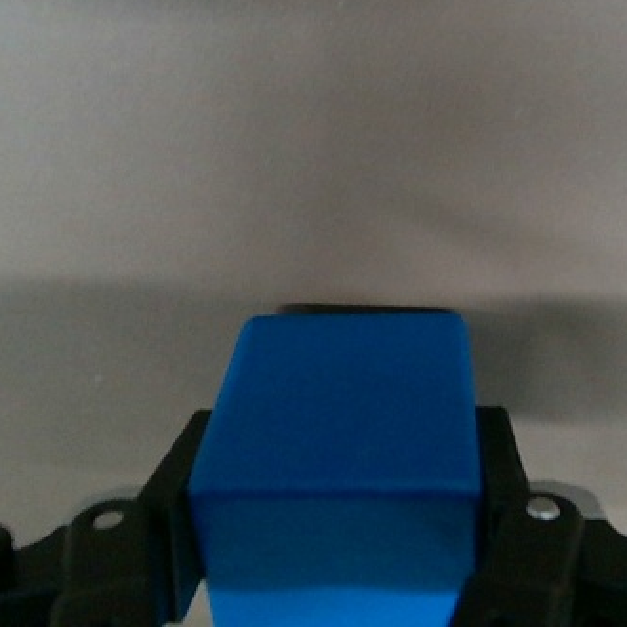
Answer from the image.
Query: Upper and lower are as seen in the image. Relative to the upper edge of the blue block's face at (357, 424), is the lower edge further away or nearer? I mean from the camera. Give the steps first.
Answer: Normal (right, down, forward): [-0.11, -0.80, -0.59]
Result: Nearer
